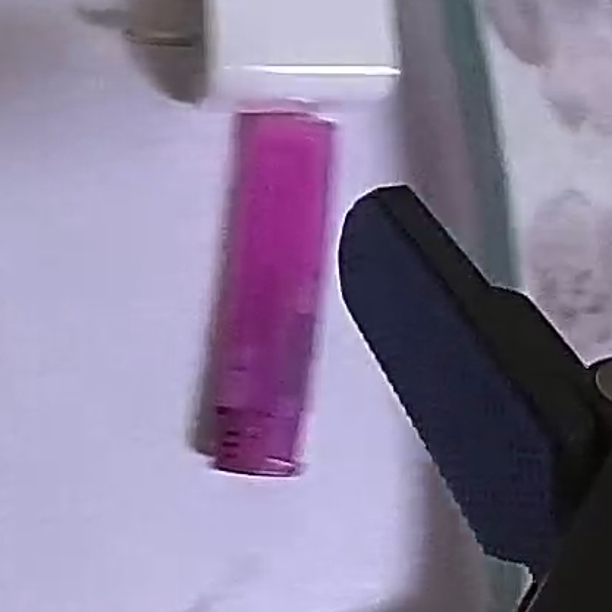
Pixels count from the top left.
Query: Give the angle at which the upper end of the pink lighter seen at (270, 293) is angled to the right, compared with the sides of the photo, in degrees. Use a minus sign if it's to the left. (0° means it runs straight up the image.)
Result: 5
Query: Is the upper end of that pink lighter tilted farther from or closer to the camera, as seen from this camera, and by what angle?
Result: 6 degrees farther
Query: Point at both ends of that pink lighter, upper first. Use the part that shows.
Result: (283, 110) and (248, 474)
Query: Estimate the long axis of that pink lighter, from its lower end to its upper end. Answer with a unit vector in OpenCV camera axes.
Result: x=0.05, y=-0.99, z=0.10
